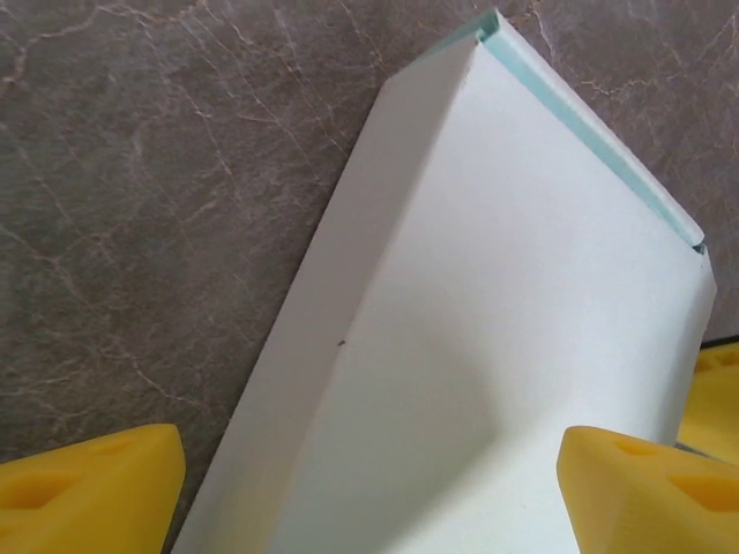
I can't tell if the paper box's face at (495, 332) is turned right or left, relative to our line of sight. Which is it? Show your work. Normal (right, down, forward): x=0.47, y=0.04, z=-0.88
Result: right
